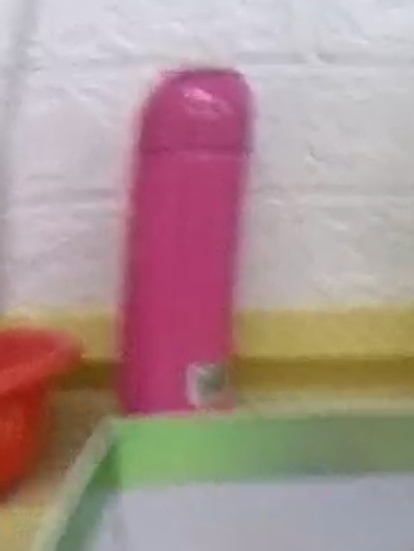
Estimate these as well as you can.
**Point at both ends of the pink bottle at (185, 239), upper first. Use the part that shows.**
(205, 69) and (178, 411)

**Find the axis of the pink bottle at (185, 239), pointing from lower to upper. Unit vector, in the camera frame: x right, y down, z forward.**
x=0.00, y=-1.00, z=-0.07

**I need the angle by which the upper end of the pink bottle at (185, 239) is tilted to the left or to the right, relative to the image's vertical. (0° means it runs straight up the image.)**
right by 4°

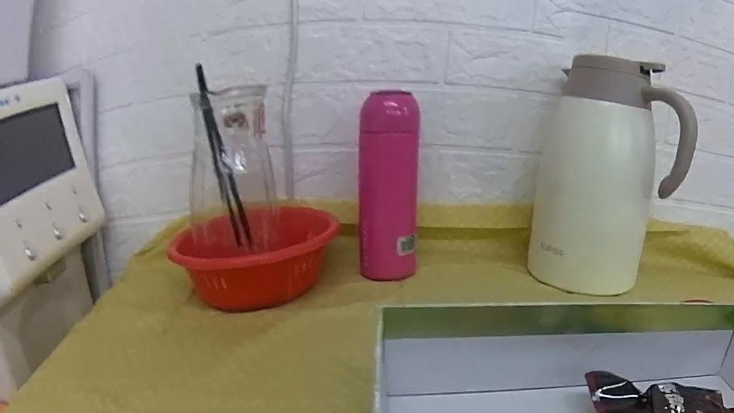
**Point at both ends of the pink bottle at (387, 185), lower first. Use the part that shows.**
(388, 280) and (390, 90)

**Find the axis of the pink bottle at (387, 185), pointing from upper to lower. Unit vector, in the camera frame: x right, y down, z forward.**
x=0.03, y=0.98, z=0.18

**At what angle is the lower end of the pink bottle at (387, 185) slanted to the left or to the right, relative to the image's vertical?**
left by 1°

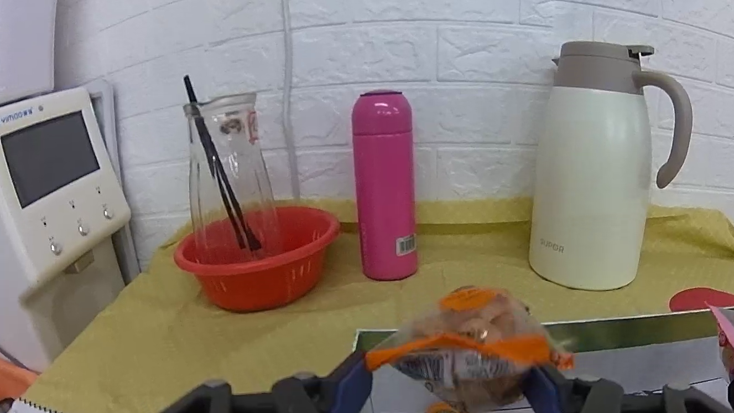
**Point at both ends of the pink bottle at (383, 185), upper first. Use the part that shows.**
(380, 90) and (389, 280)

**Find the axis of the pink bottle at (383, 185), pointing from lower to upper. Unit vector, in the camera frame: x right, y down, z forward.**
x=-0.07, y=-0.97, z=-0.24

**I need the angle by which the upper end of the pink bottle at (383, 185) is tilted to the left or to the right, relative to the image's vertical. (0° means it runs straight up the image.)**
left by 3°

